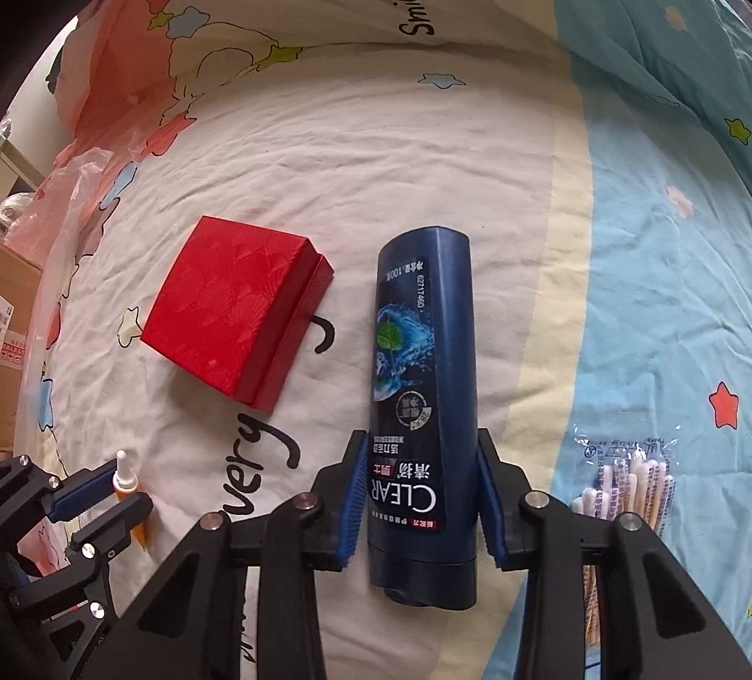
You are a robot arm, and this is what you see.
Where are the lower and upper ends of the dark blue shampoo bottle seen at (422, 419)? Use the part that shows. (420, 610) and (423, 226)
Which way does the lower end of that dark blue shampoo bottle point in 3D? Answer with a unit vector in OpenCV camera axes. [-0.04, 0.96, -0.27]
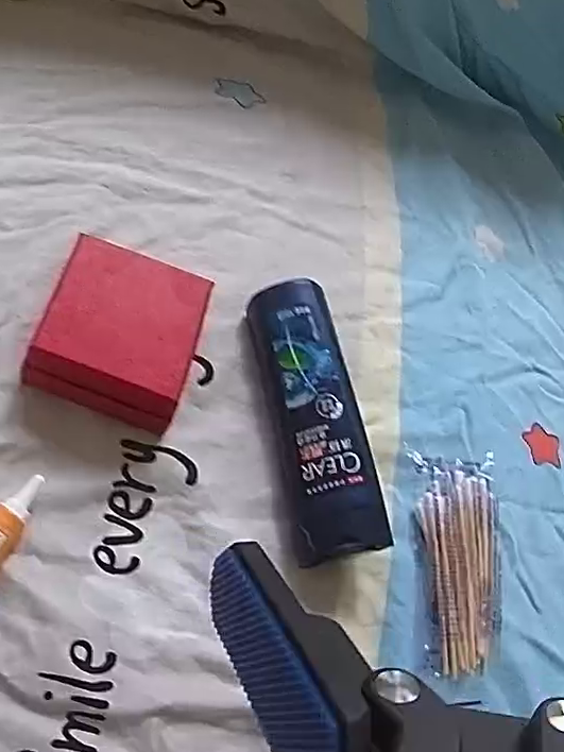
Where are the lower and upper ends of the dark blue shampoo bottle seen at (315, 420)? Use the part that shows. (345, 559) and (277, 283)
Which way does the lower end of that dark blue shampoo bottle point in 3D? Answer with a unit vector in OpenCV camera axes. [0.24, 0.90, -0.37]
